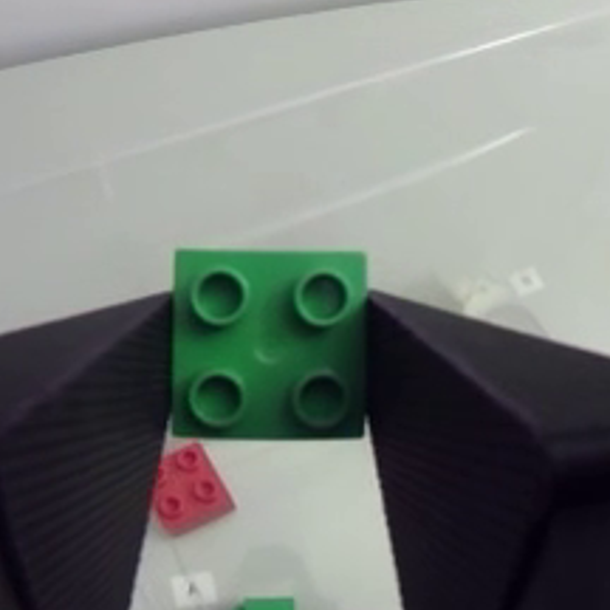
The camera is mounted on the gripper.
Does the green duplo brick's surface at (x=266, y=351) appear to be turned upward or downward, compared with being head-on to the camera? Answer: down
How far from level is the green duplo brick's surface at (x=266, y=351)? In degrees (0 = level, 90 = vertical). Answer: 33°
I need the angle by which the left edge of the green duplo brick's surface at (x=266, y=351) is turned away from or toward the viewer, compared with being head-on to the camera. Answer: 0°
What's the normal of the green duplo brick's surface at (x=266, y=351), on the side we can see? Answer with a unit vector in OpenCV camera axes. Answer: x=0.07, y=0.07, z=-0.99
